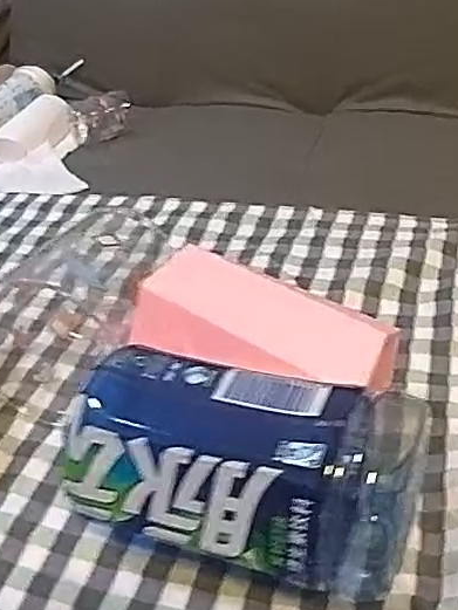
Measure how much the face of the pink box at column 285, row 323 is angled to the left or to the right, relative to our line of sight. 0°
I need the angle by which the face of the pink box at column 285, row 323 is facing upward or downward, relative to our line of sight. 39° upward
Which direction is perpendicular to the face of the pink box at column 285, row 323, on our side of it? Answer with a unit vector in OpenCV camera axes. x=-0.06, y=-0.65, z=-0.76
